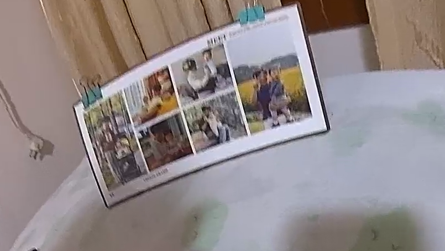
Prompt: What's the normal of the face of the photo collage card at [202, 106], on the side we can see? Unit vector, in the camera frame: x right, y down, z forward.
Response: [-0.29, 0.10, -0.95]

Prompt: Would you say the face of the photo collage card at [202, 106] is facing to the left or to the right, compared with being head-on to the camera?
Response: left

